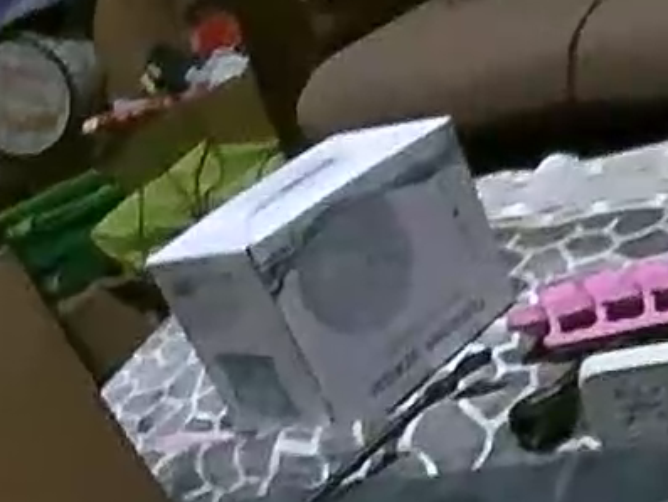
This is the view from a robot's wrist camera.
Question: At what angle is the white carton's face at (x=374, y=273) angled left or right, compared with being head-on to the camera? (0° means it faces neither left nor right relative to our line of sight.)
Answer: 40 deg right.

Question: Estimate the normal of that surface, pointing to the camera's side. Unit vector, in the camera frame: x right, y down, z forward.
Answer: [0.61, -0.03, -0.79]

